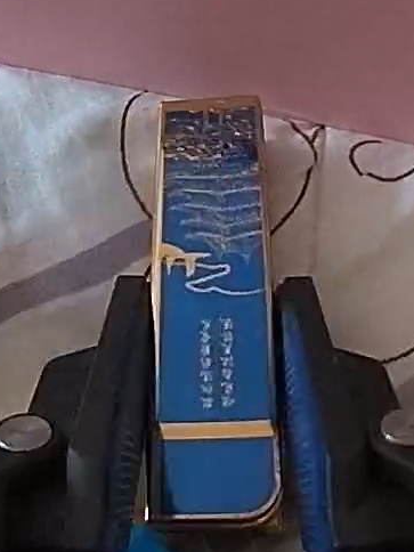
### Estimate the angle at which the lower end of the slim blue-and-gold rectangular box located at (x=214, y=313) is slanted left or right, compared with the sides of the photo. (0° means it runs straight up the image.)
2 deg right

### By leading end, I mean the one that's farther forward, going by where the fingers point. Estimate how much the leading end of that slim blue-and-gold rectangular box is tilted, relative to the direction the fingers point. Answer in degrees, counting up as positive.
34

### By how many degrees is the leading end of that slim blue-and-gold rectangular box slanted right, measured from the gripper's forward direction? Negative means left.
-2

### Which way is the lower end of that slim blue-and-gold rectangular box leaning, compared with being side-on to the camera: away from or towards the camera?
Towards

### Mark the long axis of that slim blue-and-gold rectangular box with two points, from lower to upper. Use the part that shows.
(x=221, y=527) and (x=207, y=98)

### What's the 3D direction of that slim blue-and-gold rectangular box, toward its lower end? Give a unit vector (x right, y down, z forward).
x=0.02, y=0.88, z=-0.48

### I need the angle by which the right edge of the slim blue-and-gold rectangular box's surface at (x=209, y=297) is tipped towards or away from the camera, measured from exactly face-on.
3 deg towards

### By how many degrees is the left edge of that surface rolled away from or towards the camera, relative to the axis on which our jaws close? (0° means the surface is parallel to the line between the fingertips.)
3 deg away

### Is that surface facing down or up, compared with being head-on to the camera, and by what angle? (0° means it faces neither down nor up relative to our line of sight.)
27 deg up

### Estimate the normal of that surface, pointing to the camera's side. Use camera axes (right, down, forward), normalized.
x=-0.04, y=-0.48, z=-0.88

